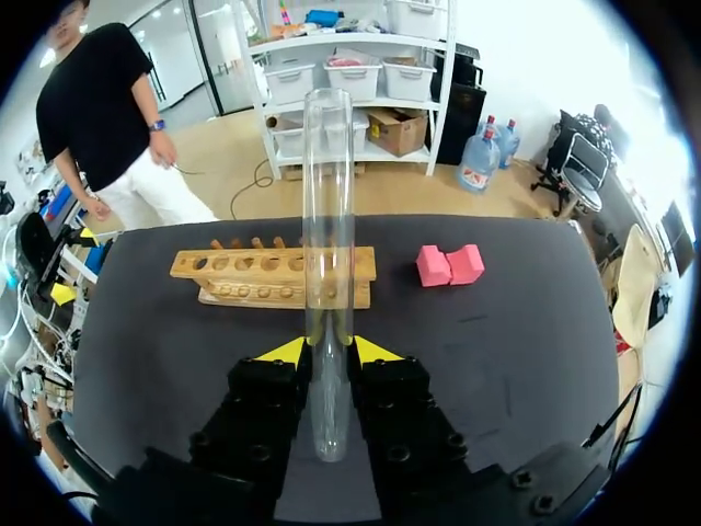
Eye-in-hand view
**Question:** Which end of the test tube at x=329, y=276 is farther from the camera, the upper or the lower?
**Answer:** The lower end

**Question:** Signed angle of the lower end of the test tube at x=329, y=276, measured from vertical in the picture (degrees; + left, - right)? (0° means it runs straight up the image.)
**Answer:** 0

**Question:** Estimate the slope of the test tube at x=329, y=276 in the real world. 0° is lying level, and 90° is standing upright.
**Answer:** 38°

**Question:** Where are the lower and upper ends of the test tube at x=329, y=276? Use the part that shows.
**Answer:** x=331, y=461 and x=330, y=89

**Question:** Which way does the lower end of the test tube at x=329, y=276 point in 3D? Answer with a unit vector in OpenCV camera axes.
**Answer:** (-0.01, 0.99, 0.11)

